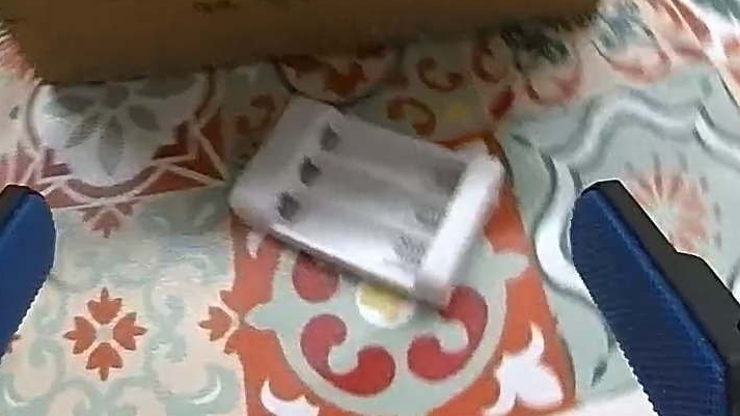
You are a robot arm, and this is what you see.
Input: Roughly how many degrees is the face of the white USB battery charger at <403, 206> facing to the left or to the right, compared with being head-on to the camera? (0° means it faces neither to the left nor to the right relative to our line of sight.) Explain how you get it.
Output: Normal (right, down, forward): (-0.20, -0.45, -0.87)
Result: 11° to the left
